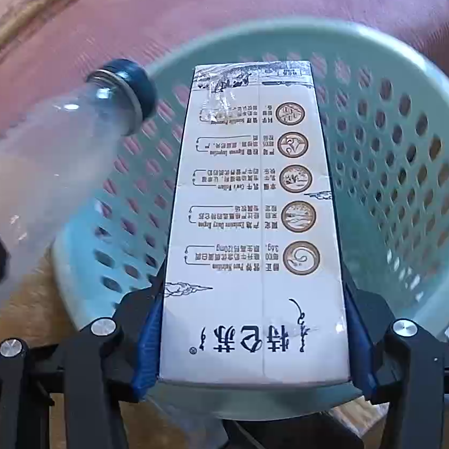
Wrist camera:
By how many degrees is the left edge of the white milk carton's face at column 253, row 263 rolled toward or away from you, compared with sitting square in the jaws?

1 degree away from me

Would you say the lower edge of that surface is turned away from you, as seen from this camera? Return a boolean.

false

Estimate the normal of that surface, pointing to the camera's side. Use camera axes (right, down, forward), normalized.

[-0.11, -0.44, -0.89]

